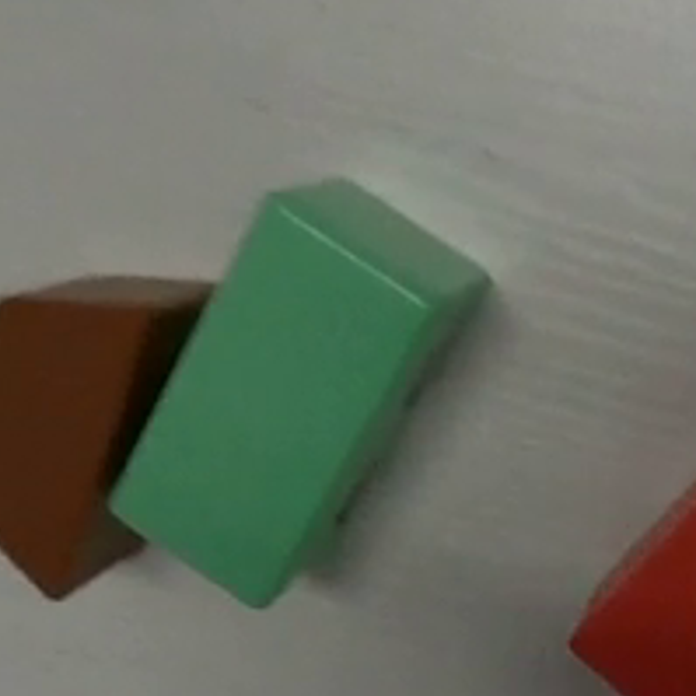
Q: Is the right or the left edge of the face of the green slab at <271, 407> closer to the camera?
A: right
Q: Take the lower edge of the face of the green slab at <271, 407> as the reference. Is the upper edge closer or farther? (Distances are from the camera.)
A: closer
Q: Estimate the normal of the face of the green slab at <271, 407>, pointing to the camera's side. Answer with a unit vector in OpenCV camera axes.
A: [-0.32, 0.17, -0.93]
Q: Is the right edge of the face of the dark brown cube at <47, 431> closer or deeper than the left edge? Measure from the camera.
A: closer
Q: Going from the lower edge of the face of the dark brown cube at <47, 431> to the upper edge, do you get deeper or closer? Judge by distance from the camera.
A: closer
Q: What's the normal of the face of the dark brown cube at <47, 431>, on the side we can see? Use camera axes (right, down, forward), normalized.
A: [-0.32, 0.18, -0.93]
